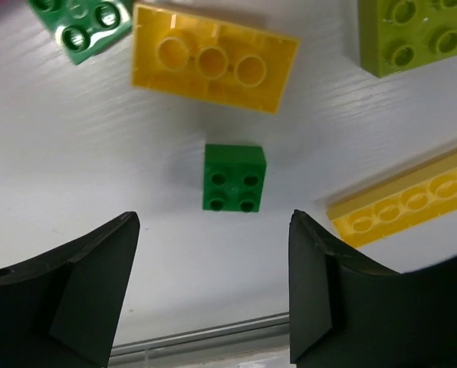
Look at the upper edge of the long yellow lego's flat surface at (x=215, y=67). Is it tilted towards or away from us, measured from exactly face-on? towards us
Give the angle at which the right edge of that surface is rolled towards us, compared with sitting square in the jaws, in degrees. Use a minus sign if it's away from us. 1
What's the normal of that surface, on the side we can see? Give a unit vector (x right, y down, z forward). (0.02, 0.52, -0.85)
